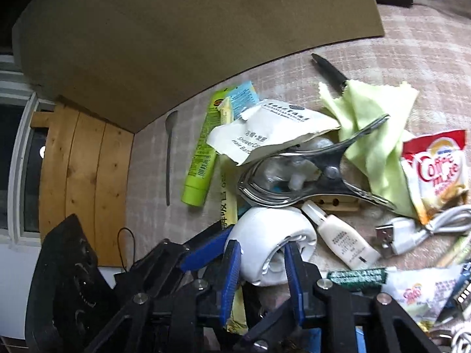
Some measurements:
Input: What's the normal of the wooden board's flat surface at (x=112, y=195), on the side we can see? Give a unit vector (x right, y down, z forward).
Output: x=0.62, y=-0.04, z=-0.79
